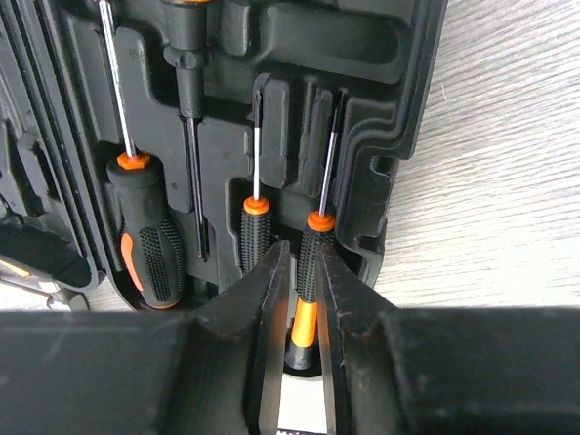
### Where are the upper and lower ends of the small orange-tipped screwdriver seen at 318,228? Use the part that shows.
340,93 and 294,369

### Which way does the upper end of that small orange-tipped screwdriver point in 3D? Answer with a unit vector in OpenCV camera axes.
(0.09, -0.81, -0.58)

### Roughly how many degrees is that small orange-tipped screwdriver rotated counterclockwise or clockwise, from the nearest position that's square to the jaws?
CW by 7°.

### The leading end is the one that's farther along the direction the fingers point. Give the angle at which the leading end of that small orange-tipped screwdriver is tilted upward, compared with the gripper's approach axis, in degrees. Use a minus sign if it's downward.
73

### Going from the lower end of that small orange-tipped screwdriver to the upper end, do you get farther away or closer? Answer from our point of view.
Closer.

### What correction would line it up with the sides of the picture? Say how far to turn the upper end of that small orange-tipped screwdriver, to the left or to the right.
Turn it left by 9°.

